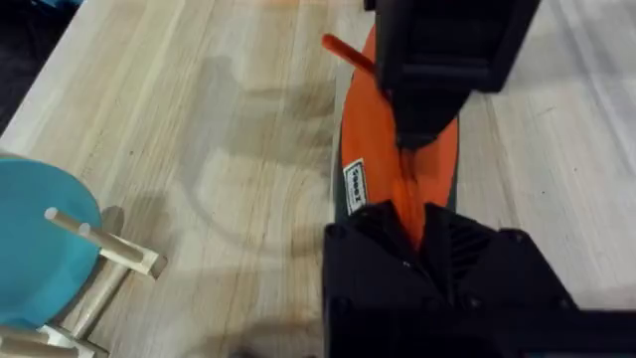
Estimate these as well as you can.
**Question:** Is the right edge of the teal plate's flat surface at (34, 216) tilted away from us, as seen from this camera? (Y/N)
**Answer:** Y

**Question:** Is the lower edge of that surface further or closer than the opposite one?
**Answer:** further

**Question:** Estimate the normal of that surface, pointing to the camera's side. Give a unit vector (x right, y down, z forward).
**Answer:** [0.85, 0.29, -0.43]

